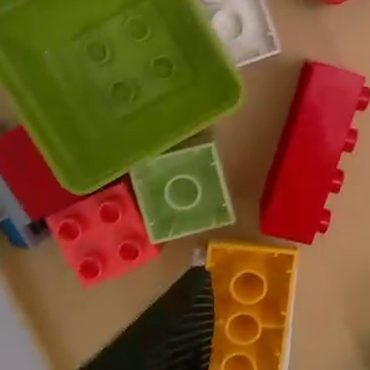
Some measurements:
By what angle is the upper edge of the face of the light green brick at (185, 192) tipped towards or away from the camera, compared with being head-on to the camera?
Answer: towards the camera by 20°
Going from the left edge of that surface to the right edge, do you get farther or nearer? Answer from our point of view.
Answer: nearer
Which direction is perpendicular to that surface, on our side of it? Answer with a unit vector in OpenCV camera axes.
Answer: [-0.16, 0.33, -0.93]
